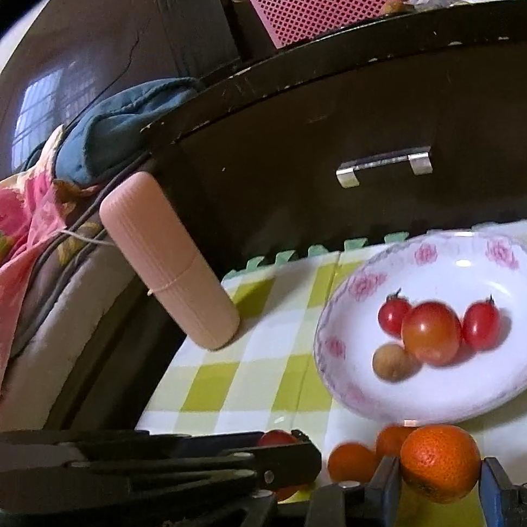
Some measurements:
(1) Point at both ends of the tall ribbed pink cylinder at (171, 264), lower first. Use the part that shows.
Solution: (228, 342) and (120, 184)
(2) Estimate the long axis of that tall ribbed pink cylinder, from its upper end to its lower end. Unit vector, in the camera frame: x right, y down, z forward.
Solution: x=0.45, y=0.76, z=0.46
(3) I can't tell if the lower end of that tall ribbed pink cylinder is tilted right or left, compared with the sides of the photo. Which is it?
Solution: right
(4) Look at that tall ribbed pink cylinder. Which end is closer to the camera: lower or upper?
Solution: upper
